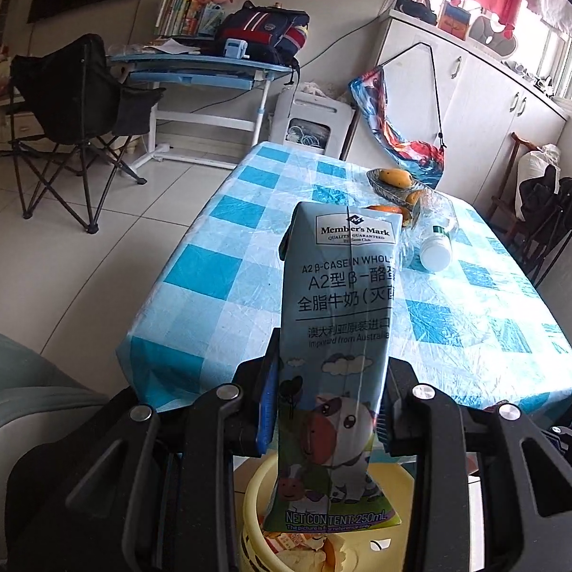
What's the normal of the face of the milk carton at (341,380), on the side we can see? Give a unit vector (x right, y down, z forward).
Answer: x=-0.31, y=-0.18, z=-0.94
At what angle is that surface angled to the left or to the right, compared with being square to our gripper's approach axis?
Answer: 14 deg to the left
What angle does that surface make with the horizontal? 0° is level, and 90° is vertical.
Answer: 47 deg
